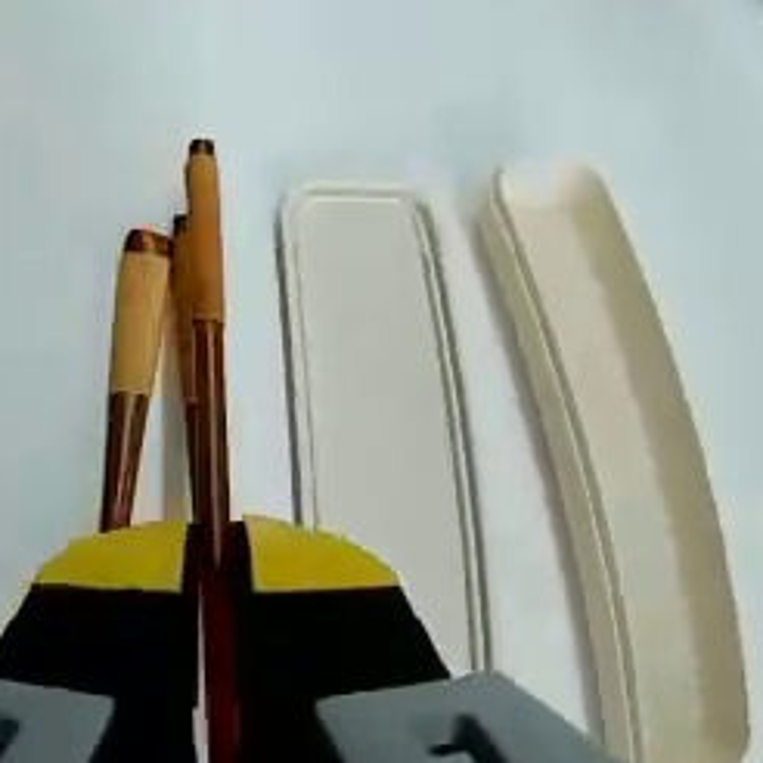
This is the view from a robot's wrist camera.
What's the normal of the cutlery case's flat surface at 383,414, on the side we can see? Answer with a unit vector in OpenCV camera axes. x=0.31, y=-0.31, z=-0.90
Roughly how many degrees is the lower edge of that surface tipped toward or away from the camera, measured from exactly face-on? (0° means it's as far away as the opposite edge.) Toward by 16 deg.
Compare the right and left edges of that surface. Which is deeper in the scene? Right.
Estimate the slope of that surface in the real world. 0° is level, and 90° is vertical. 0 deg.
